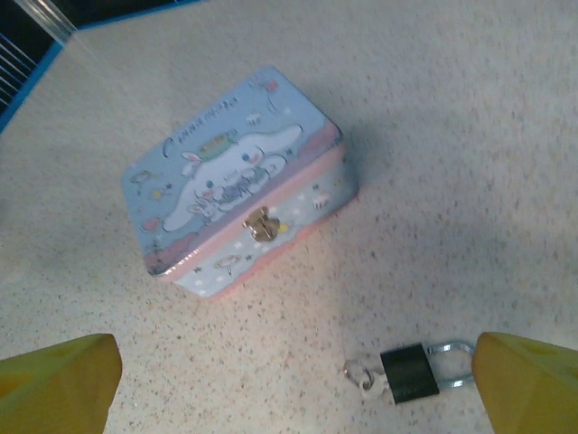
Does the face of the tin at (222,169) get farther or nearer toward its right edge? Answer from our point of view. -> nearer
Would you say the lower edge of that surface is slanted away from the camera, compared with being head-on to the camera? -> no
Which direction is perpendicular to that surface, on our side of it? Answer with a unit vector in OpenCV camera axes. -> x=-0.36, y=-0.44, z=-0.82
